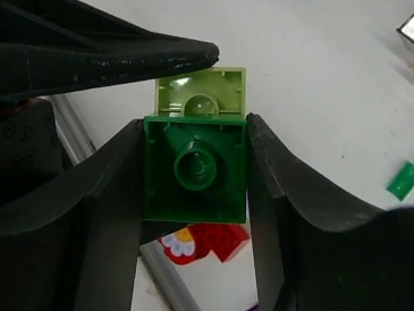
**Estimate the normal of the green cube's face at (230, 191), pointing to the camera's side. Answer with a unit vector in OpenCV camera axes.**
x=-0.06, y=0.04, z=-1.00

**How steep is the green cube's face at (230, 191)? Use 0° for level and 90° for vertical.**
27 deg.

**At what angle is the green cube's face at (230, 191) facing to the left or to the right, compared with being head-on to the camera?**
0 deg.

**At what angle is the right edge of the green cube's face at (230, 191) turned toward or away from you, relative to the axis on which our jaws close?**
Toward by 2 deg.

